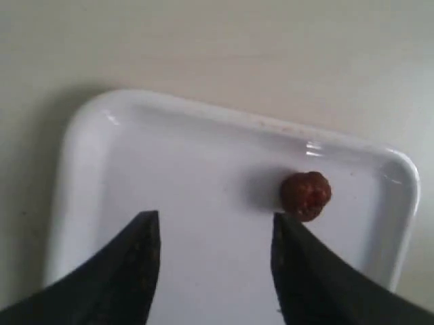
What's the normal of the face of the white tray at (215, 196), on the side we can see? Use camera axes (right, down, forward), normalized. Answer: x=0.25, y=0.22, z=-0.94
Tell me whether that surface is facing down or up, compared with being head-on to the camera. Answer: down
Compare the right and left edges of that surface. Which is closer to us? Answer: left
